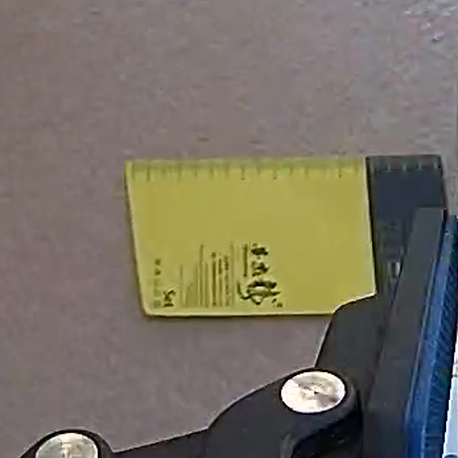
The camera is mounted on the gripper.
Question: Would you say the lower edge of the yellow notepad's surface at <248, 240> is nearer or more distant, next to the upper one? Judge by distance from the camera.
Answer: Nearer.

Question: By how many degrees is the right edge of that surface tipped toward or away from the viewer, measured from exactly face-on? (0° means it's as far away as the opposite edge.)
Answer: Toward by 5°.

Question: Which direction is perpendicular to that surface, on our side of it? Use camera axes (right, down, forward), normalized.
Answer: (-0.10, -0.34, -0.93)

